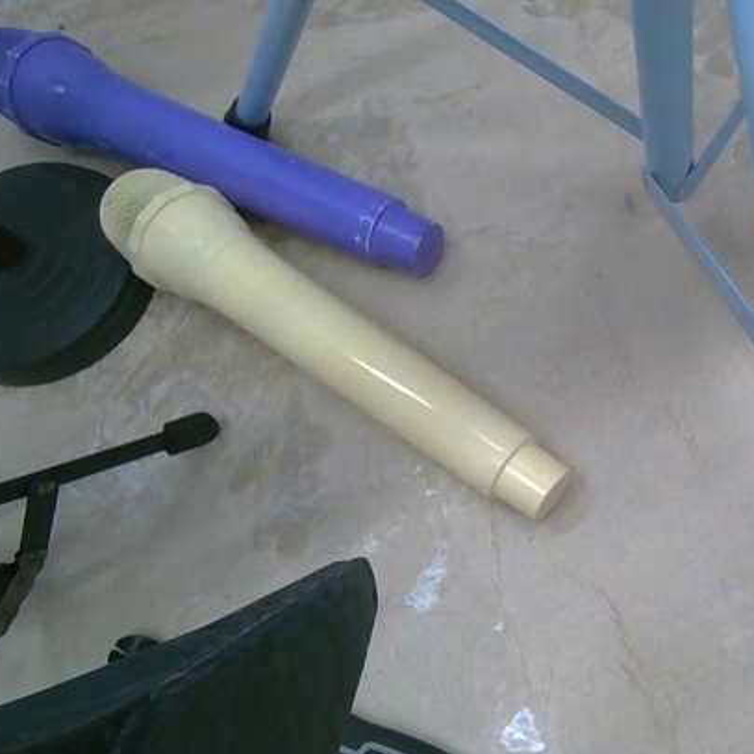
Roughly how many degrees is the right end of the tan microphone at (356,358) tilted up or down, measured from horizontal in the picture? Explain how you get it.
Ends: right (558,500); left (110,184)
Result: Down by 35°.
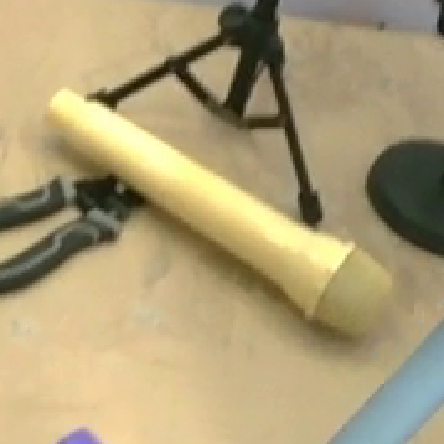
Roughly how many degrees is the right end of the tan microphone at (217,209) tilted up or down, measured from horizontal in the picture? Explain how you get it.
Ends: right (382,312); left (49,103)
Result: Down by 32°.
